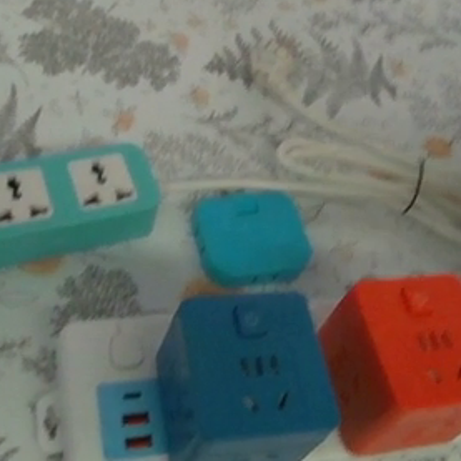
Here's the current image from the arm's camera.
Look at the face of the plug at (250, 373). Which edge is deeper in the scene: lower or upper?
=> Upper.
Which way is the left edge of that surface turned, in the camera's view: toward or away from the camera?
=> Toward.
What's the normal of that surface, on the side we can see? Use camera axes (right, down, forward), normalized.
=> x=0.23, y=-0.52, z=-0.83
